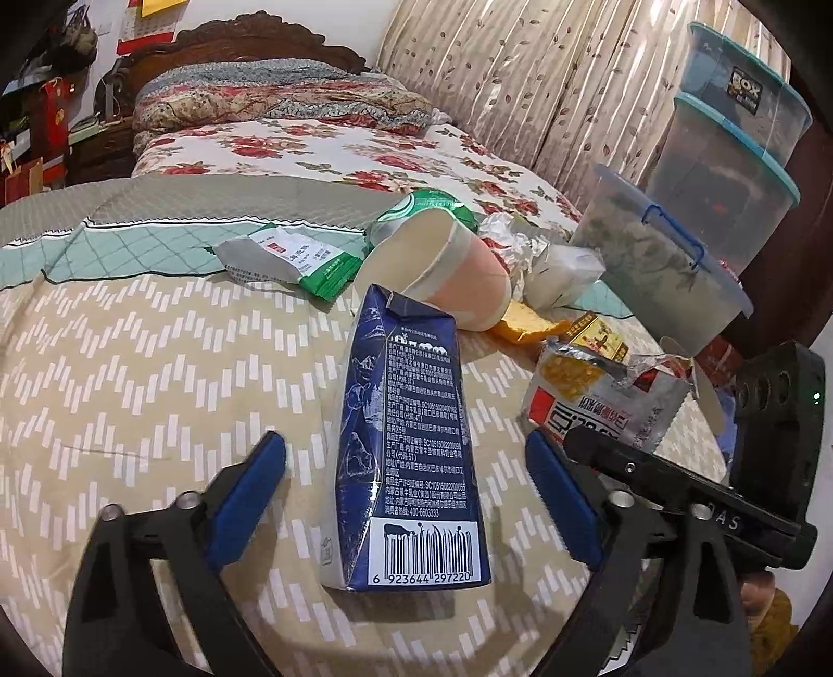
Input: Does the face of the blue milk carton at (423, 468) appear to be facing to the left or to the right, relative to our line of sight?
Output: Right.
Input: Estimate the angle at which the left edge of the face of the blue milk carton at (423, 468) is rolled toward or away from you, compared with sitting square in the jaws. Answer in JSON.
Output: {"direction": "toward", "degrees": 19}
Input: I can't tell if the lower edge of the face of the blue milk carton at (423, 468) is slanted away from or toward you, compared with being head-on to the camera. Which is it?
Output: Toward.
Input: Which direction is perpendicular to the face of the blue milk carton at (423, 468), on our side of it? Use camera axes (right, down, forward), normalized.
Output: x=0.36, y=-0.66, z=-0.66
